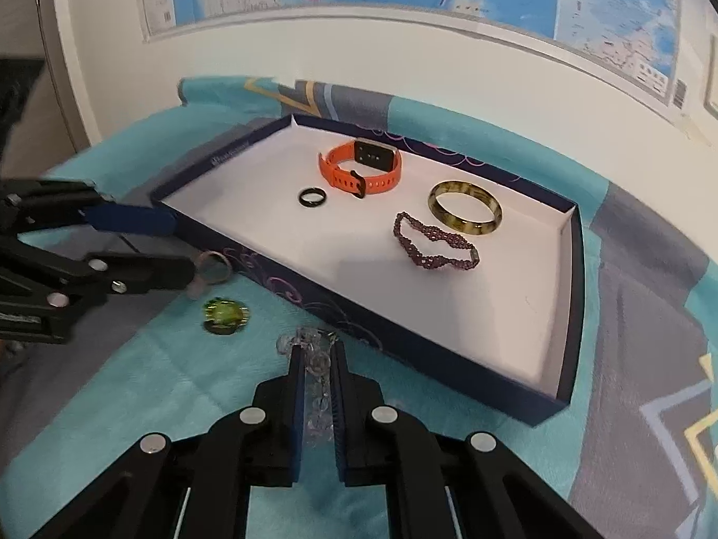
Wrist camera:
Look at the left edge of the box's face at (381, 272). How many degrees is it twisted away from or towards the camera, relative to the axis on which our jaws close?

away by 3°

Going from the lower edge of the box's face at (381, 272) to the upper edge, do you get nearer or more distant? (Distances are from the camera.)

more distant

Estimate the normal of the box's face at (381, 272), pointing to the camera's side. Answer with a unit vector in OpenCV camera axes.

[0.05, -0.67, -0.74]

